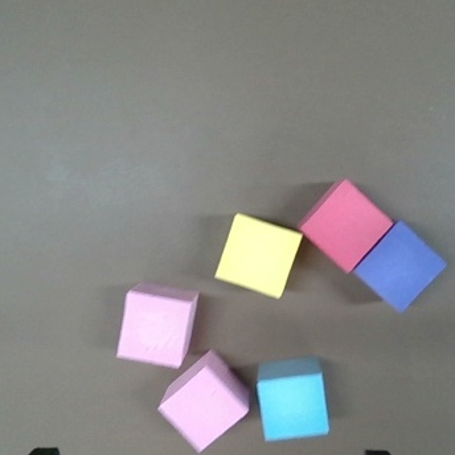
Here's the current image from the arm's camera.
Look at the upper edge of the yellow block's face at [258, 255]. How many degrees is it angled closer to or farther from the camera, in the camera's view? closer by 5°
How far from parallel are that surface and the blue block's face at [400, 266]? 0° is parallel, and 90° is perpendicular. 1°
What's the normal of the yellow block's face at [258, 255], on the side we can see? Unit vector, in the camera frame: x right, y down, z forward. x=-0.04, y=0.04, z=-1.00
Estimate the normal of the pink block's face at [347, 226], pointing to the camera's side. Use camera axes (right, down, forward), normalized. x=-0.04, y=0.04, z=-1.00
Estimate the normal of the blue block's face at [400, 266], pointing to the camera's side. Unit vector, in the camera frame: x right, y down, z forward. x=-0.07, y=0.04, z=-1.00
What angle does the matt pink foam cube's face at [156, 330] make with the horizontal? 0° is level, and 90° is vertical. 0°
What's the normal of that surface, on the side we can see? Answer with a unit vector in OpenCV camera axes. x=-0.05, y=0.04, z=-1.00
